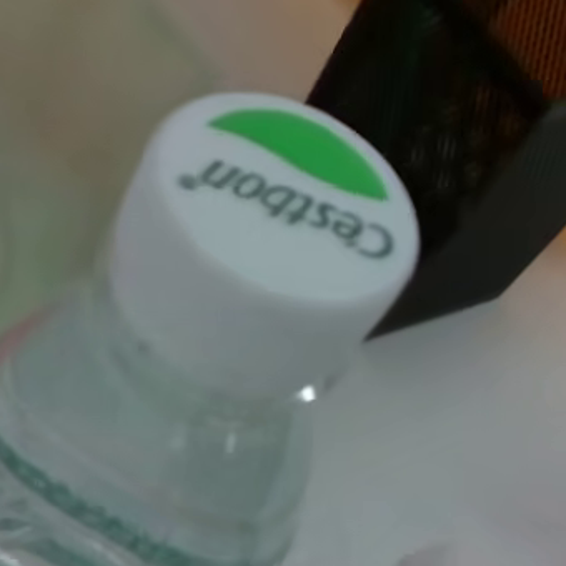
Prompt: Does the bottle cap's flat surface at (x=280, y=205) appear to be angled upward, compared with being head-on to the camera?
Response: yes

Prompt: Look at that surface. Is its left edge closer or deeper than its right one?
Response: closer

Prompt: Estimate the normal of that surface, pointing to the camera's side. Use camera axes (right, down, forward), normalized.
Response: x=0.37, y=-0.60, z=-0.71

